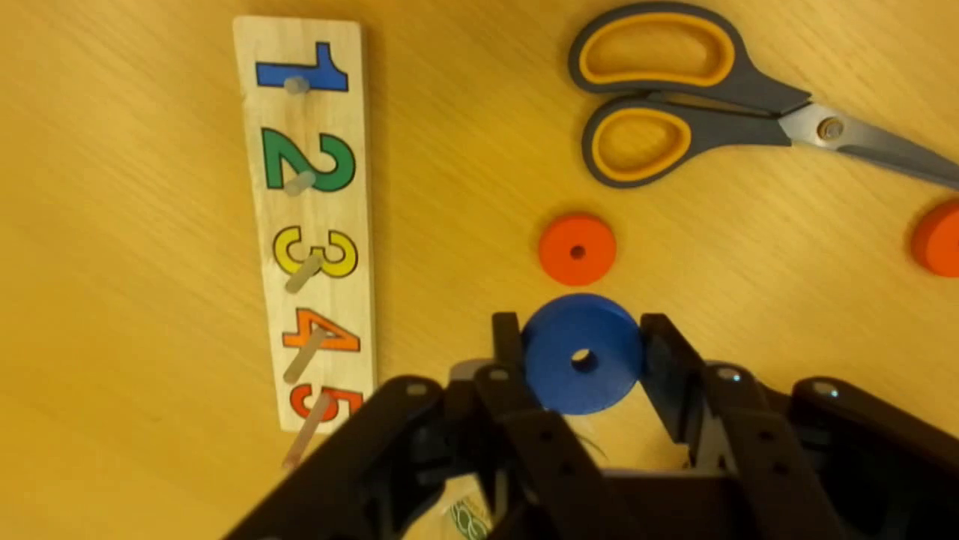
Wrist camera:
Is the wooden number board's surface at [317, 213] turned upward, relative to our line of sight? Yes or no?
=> no
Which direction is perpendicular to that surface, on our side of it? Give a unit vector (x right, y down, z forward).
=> (-0.01, 0.40, -0.92)
